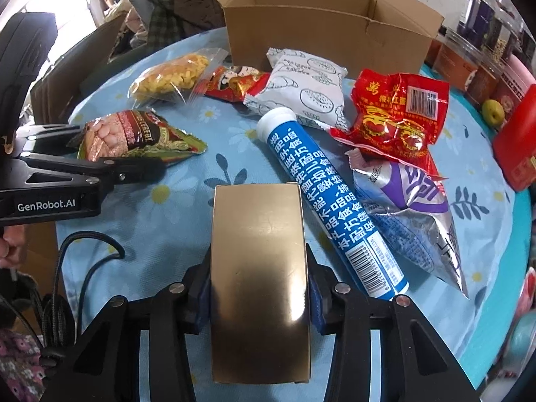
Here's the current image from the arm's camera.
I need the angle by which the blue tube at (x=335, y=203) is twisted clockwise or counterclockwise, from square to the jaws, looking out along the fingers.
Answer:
33° CCW.
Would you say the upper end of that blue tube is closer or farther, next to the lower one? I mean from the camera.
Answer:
Farther.
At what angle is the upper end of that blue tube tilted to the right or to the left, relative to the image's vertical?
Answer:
32° left.
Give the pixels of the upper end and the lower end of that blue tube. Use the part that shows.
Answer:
(x=269, y=111) and (x=390, y=301)
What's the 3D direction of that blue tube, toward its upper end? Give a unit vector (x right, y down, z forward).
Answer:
[-0.45, -0.82, 0.35]
